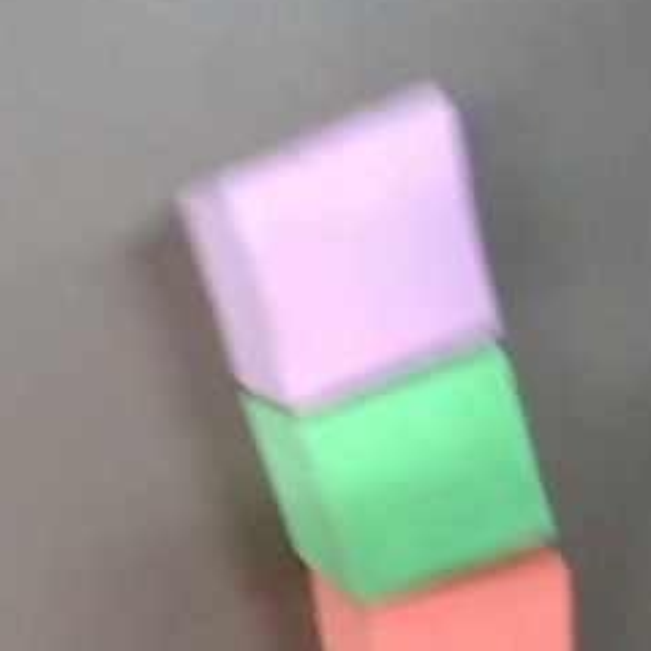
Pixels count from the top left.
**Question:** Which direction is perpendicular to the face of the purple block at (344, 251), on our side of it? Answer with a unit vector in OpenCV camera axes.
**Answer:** [0.30, 0.09, -0.95]

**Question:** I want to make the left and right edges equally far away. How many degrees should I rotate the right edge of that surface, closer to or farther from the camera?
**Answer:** turn it closer to the camera by 18°

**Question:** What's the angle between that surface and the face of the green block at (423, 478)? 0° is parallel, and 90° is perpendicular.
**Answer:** 1°

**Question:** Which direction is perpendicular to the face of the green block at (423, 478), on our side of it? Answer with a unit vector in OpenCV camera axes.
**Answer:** [0.29, 0.10, -0.95]

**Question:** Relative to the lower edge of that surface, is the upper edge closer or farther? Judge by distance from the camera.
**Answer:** closer

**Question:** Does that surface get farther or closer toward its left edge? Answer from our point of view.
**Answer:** closer

